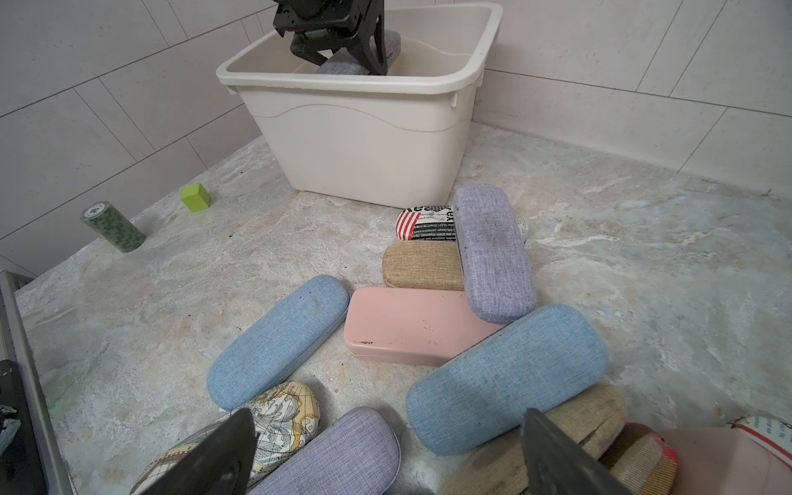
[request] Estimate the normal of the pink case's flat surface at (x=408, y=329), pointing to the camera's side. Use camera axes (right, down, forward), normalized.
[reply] x=-0.10, y=-0.63, z=-0.77
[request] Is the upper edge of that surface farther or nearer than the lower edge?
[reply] farther
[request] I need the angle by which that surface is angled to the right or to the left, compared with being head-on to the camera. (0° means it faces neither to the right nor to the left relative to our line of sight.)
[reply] 4 degrees left
